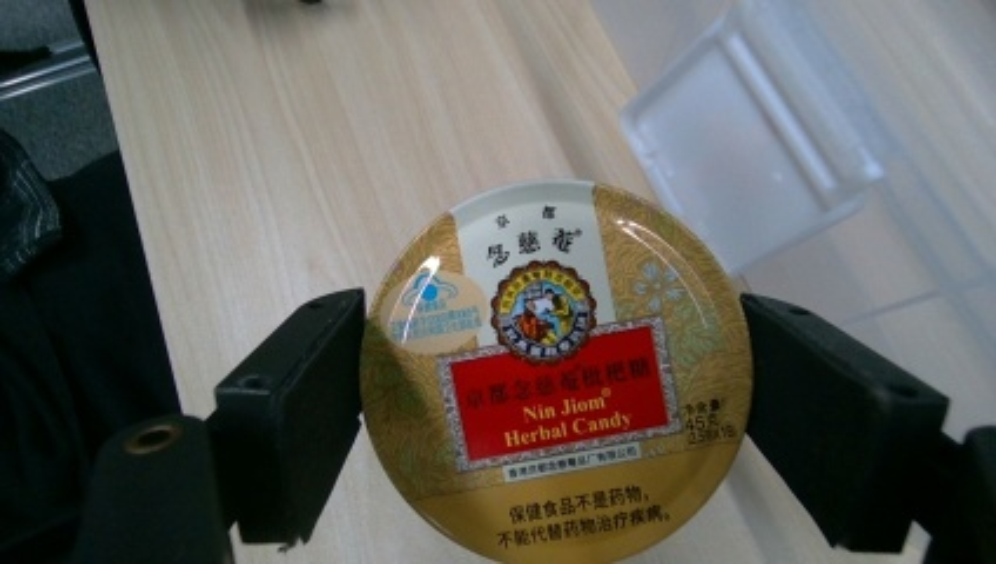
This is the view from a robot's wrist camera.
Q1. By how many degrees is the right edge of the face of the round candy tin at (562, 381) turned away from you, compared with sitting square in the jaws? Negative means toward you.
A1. -2

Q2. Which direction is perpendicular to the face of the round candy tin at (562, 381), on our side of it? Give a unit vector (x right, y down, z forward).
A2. [-0.02, -0.03, -1.00]

